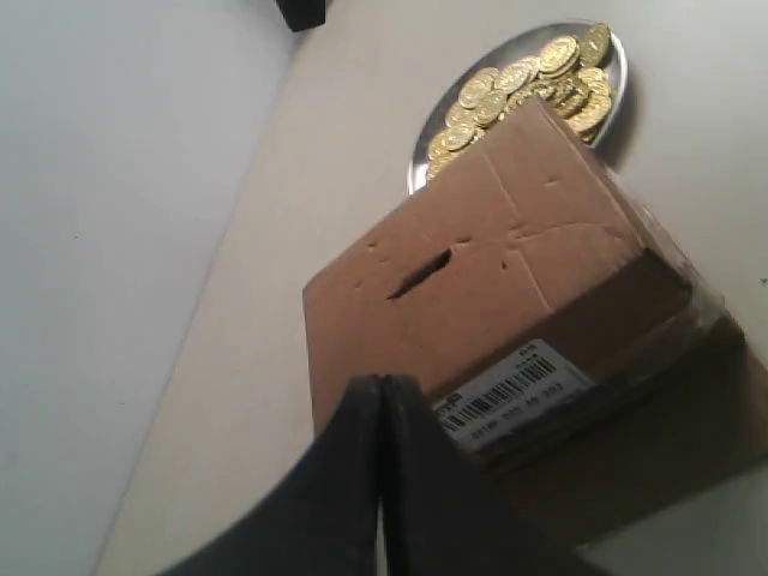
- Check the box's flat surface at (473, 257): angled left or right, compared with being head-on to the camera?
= left
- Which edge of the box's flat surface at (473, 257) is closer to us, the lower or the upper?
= lower
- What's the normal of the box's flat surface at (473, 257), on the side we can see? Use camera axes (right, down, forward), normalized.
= [-0.67, -0.43, -0.61]
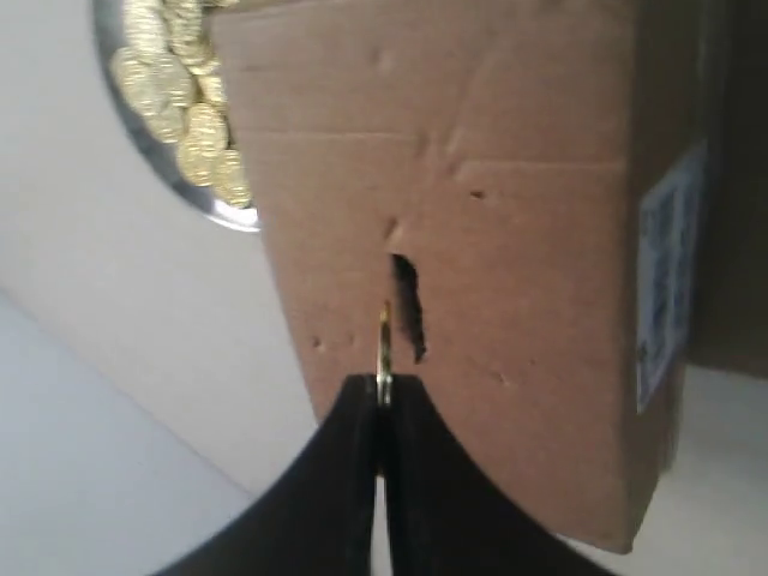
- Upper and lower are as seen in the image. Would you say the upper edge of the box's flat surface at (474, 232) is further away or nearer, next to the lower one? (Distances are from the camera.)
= nearer
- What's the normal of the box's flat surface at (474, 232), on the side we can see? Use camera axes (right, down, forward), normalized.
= [-0.54, 0.49, -0.68]
